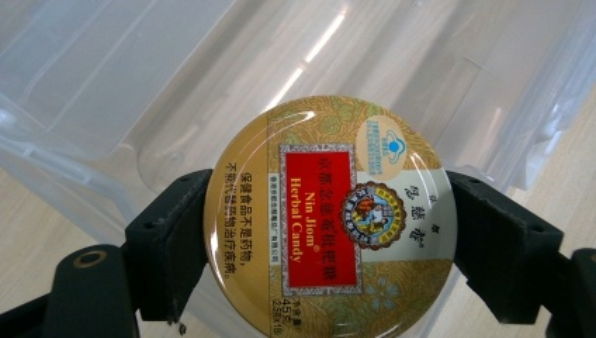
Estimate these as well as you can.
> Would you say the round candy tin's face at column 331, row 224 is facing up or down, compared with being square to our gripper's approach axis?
up
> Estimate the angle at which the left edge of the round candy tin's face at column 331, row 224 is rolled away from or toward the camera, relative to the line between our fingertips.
1 deg toward the camera
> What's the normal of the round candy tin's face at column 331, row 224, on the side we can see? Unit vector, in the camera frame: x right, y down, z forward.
x=0.01, y=-0.14, z=-0.99
